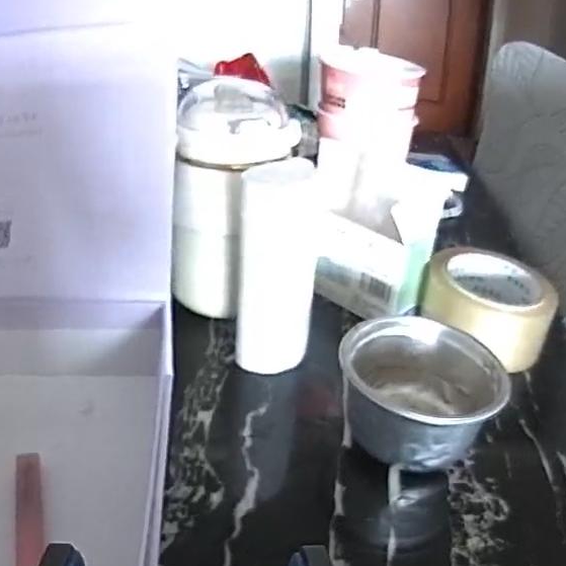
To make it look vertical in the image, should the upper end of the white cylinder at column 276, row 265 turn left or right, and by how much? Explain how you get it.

Ends: upper column 280, row 155; lower column 270, row 375
Result: turn it 3° left

